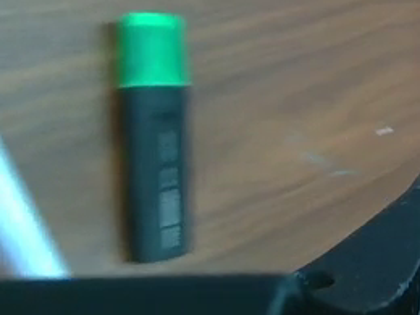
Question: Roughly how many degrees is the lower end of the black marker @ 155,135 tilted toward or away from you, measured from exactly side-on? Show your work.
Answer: Ends: lower 163,260; upper 149,13
Axis, upper to lower (right, down, forward): [0.09, 1.00, 0.00]
Result: 2° toward

